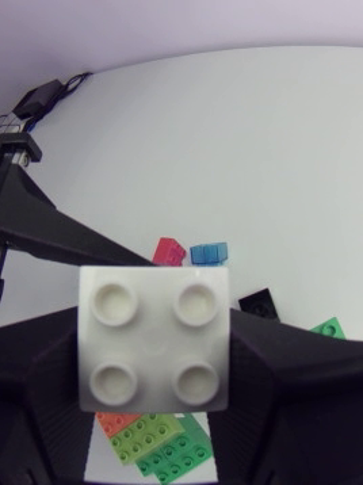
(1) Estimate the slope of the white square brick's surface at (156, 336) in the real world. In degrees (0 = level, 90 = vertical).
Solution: 40°
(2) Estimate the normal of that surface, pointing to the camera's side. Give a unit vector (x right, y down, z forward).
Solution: (0.11, -0.13, -0.99)
